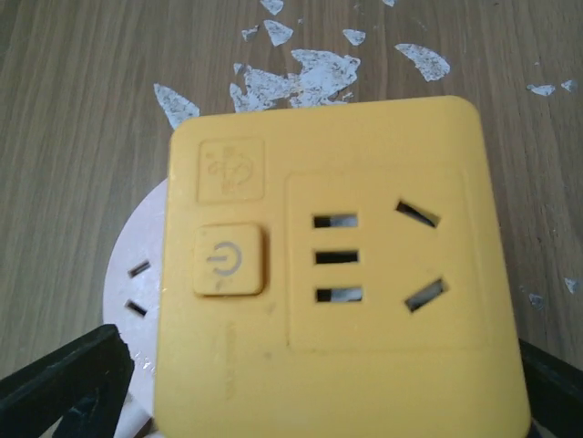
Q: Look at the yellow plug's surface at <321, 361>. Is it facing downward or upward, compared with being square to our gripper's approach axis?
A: upward
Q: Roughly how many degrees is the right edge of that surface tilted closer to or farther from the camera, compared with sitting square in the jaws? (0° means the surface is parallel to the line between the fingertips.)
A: 6° closer to the camera
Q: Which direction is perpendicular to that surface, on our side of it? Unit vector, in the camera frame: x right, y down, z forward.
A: (-0.12, -0.24, -0.96)
